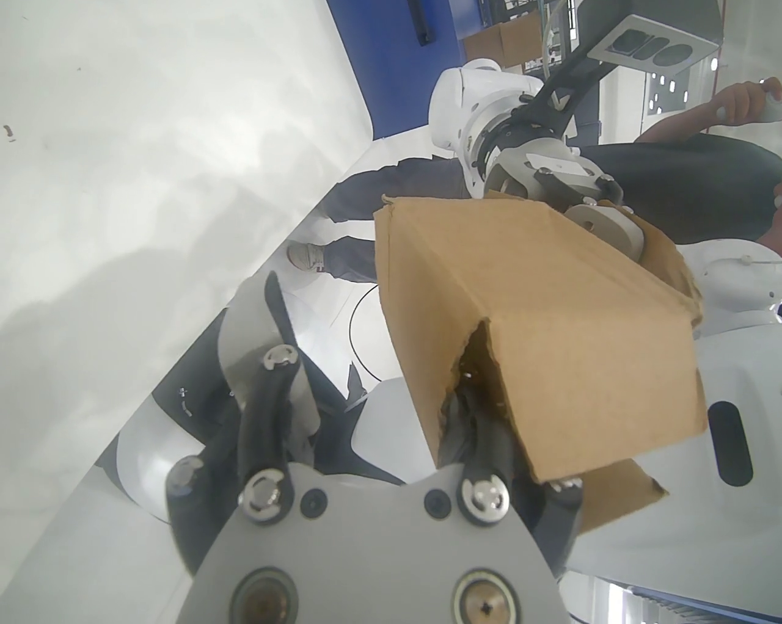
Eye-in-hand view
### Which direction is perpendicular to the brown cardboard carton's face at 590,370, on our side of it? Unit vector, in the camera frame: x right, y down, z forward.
[0.19, -0.08, -0.98]

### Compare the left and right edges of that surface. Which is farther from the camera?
right

